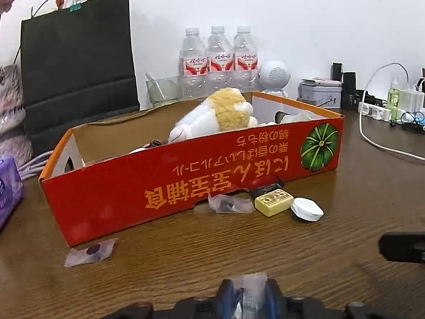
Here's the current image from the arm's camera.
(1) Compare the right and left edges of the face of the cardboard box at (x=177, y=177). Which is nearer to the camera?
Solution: left
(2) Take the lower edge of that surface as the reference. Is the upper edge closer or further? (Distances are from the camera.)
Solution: closer
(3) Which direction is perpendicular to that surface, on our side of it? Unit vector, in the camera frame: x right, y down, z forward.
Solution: (0.38, 0.35, -0.86)
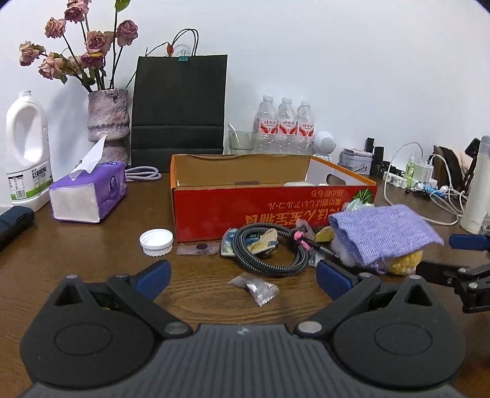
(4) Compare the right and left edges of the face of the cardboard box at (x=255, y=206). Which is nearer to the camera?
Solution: left
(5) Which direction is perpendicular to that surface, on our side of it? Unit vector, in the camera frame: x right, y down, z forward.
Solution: (0.29, 0.41, -0.87)
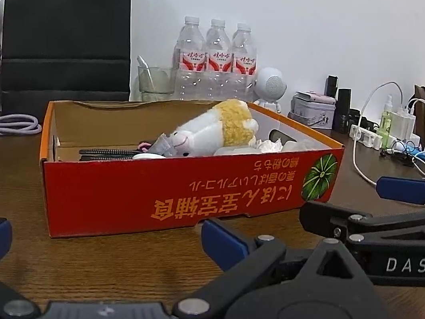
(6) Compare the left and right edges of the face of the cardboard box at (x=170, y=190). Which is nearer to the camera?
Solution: left
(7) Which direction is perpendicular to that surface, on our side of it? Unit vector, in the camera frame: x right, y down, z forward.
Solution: (0.42, 0.42, -0.80)
